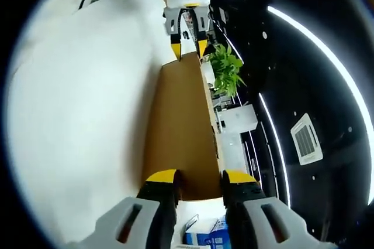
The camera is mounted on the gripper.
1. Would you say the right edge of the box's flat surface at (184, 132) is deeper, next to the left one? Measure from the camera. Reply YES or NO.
NO
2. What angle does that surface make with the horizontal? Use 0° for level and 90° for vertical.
89 degrees
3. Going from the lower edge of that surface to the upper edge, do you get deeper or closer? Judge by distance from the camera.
Deeper
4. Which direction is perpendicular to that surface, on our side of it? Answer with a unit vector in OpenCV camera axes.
x=-0.40, y=-0.48, z=-0.78
